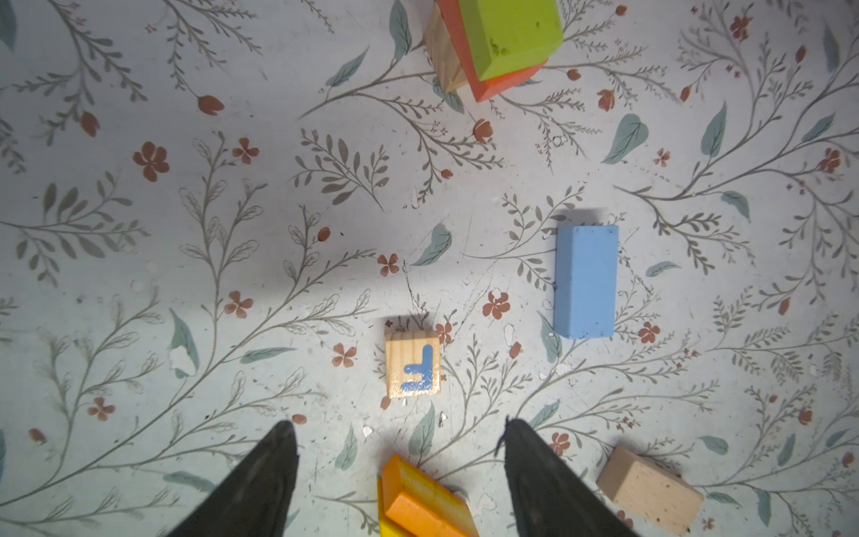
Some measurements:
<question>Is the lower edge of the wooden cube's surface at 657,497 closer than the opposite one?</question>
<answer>no</answer>
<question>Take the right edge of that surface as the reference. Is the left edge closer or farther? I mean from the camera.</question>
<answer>closer</answer>
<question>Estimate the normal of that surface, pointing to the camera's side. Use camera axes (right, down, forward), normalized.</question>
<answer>x=0.18, y=0.10, z=-0.98</answer>
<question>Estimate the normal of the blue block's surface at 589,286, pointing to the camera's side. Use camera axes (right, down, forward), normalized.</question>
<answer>x=0.19, y=0.10, z=-0.98</answer>
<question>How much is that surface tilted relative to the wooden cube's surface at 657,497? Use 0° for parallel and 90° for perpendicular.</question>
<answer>1 degree</answer>
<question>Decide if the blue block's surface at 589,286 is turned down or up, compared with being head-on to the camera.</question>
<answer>down</answer>
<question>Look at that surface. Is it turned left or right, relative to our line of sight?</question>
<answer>right</answer>
